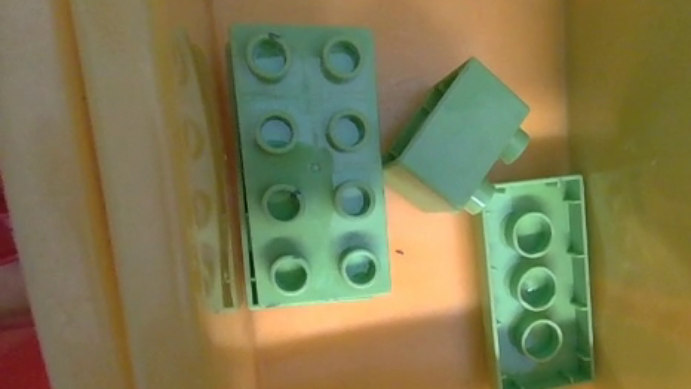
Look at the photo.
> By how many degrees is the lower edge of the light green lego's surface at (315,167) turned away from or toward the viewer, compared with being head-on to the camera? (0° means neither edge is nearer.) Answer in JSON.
{"direction": "toward", "degrees": 4}
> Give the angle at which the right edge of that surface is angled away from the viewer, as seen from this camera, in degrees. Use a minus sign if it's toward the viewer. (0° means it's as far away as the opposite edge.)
5
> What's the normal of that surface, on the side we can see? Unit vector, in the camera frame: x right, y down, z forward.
x=0.13, y=-0.02, z=-0.99
